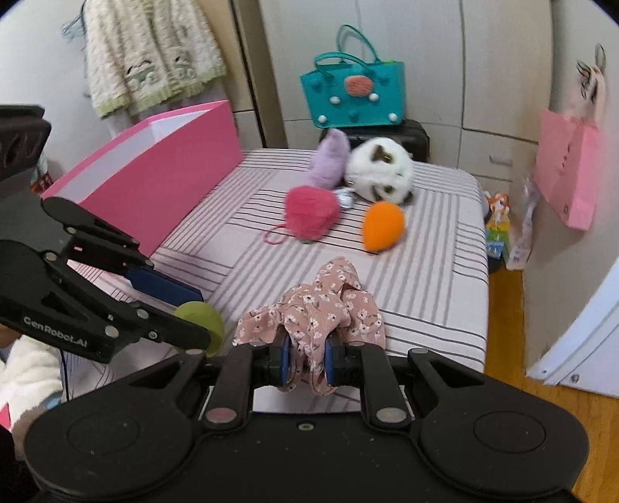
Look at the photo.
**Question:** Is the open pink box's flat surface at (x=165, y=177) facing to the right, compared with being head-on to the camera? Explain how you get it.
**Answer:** Normal (right, down, forward): [0.94, 0.15, -0.31]
Result: yes

